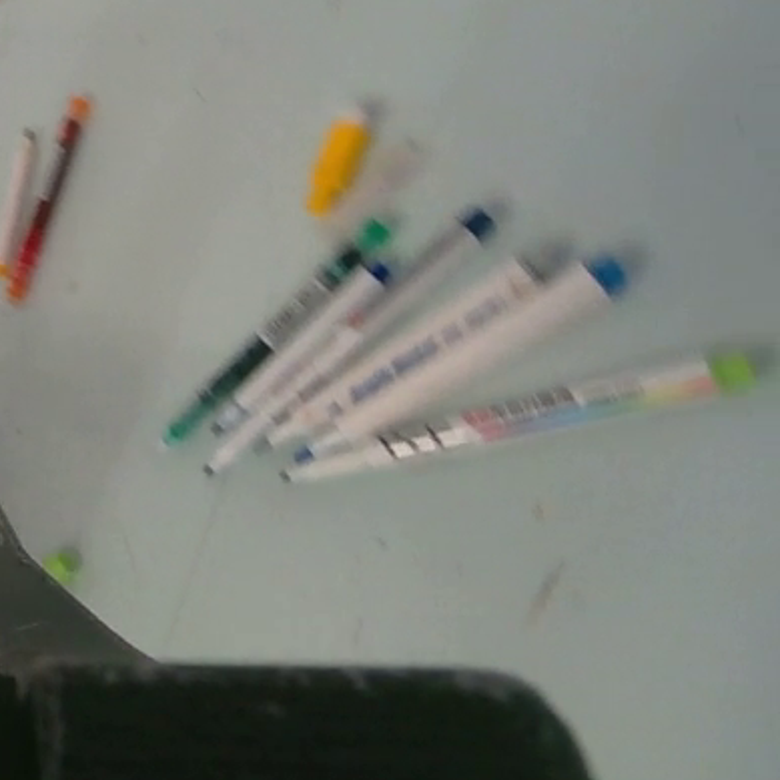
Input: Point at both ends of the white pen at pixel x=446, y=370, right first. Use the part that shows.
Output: x=623, y=266 and x=297, y=459
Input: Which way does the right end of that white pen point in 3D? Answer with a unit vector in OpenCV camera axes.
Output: (0.82, -0.55, -0.18)
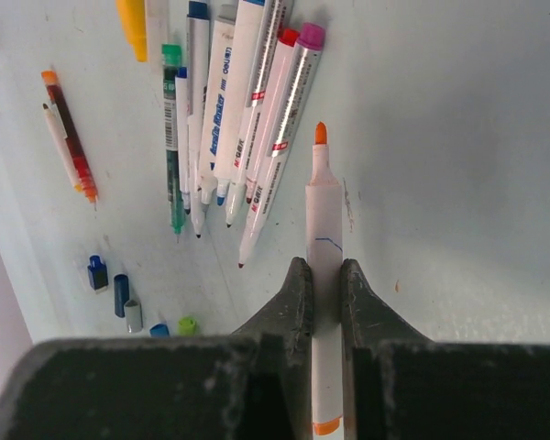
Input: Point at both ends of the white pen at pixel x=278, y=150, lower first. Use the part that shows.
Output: x=241, y=267 and x=317, y=26
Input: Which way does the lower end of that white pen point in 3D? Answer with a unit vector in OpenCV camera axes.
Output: (-0.27, 0.77, 0.58)
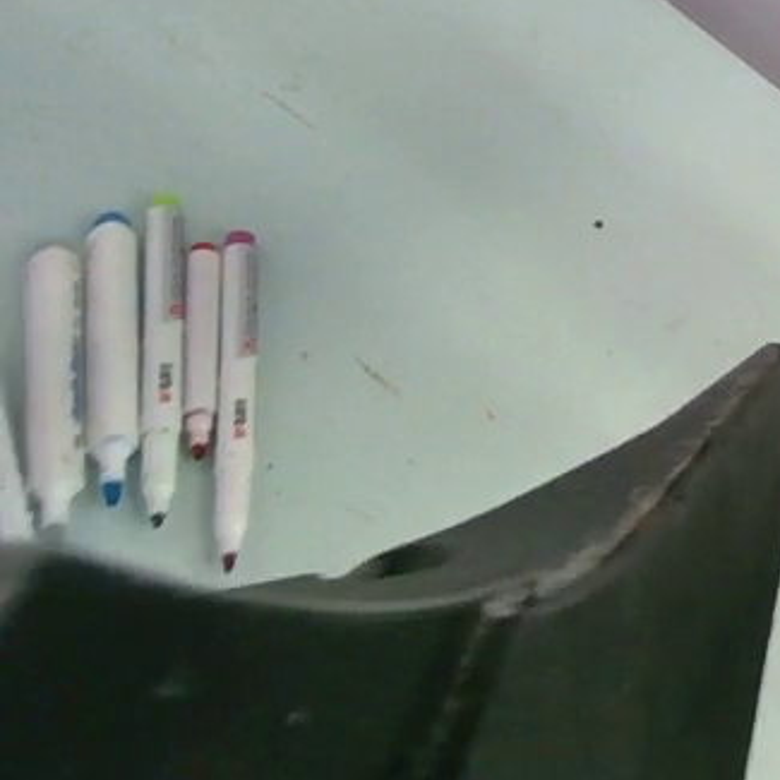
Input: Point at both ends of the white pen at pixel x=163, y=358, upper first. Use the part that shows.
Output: x=166, y=195 and x=159, y=524
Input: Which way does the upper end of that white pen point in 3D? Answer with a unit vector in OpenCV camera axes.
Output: (-0.11, -0.84, 0.54)
